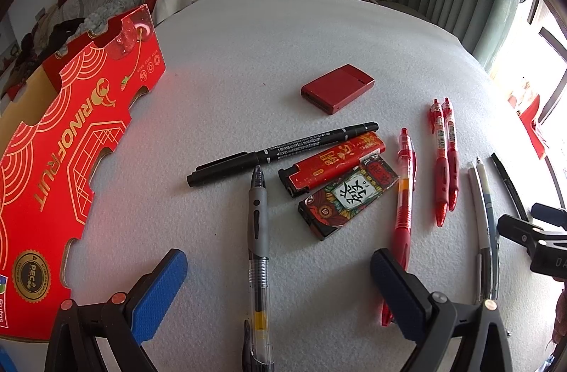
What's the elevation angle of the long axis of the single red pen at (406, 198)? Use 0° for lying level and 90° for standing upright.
0°.

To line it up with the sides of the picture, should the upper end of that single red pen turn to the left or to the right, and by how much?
Turn it 4° to the left.

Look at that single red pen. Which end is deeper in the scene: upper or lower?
The upper end.

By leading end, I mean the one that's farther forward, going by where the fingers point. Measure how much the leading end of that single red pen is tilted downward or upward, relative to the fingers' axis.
56° upward.

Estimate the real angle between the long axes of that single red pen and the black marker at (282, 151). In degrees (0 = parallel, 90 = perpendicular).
58°.

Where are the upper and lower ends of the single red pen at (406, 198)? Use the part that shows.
(405, 127) and (397, 269)

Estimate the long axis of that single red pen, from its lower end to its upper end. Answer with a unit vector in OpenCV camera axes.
[0.26, -0.90, 0.34]

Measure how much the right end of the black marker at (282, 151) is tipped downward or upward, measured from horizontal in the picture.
16° upward.

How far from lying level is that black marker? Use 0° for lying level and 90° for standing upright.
0°.

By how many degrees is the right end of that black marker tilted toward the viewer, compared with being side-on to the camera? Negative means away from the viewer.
-7

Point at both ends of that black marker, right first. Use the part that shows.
(378, 126) and (186, 181)

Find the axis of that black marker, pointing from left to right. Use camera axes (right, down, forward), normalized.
[0.96, -0.29, 0.06]

